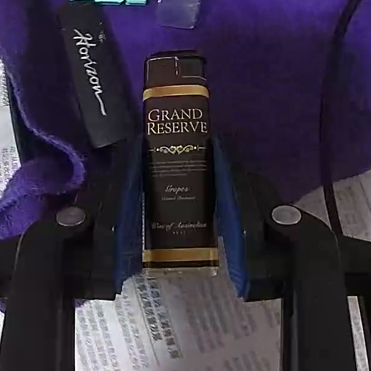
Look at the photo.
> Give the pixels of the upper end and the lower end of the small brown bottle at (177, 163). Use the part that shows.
(173, 51) and (182, 273)
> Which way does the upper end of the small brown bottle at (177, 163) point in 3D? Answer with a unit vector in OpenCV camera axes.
[-0.04, -0.98, 0.21]
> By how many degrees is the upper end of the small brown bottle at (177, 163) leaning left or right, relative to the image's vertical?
left by 2 degrees
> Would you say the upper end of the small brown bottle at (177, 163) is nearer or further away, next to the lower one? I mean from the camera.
further away
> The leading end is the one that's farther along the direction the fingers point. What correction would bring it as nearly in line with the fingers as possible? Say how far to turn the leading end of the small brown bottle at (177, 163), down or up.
turn it down by 42 degrees
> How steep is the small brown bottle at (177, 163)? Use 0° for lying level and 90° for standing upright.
1 degree
